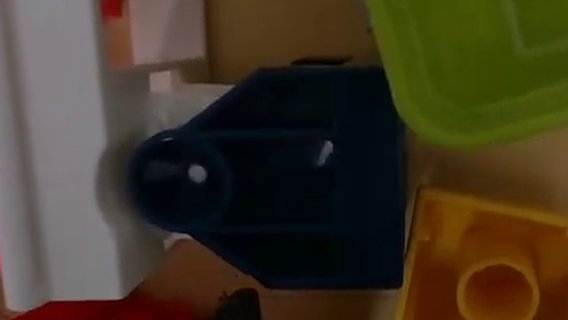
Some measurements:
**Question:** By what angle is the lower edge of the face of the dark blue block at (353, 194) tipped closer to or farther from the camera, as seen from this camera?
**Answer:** Farther from the camera by 16°

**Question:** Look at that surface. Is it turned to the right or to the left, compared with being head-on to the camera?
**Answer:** To the left

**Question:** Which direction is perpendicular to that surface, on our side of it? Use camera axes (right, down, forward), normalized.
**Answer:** (-0.30, 0.21, -0.93)

